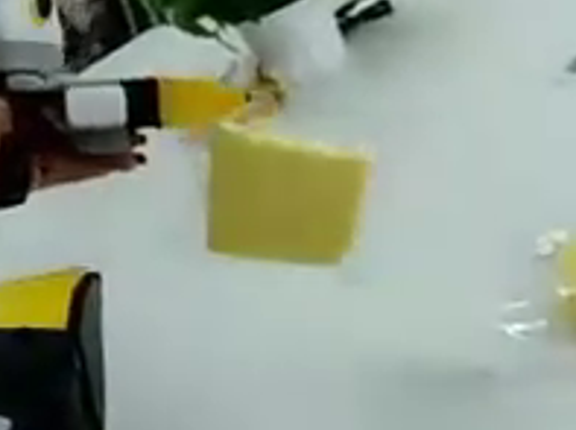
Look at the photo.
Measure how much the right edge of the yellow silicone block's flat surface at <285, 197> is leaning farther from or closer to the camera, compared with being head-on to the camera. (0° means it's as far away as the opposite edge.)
closer by 3°

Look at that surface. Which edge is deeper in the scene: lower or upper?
lower

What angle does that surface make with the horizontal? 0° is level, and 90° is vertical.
71°

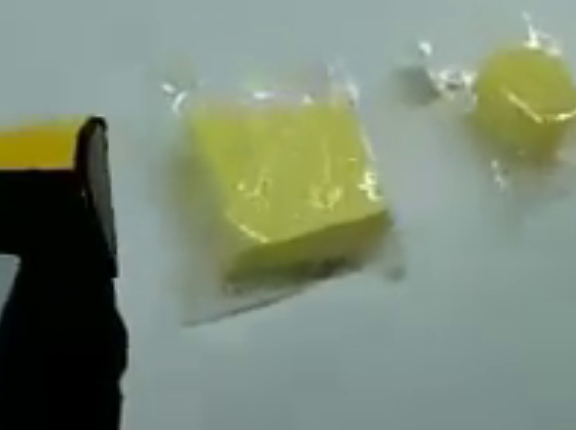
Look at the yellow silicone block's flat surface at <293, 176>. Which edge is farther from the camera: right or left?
right

